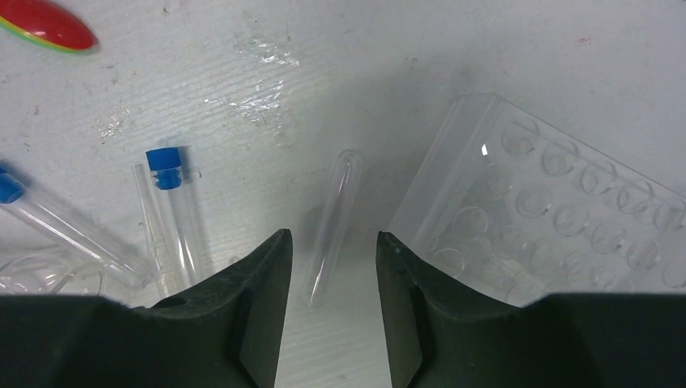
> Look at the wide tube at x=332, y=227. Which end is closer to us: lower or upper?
the upper end
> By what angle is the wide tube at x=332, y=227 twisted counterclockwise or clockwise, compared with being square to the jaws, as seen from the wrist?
18 degrees clockwise
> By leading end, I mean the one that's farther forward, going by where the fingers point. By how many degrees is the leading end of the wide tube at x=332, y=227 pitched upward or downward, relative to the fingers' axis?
54 degrees upward
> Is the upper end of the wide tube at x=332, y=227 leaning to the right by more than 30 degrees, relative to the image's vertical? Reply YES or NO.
NO
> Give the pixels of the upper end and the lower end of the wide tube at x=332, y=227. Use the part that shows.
x=353, y=150 and x=310, y=306
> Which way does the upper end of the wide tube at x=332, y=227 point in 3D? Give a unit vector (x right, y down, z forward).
(0.26, -0.94, -0.22)
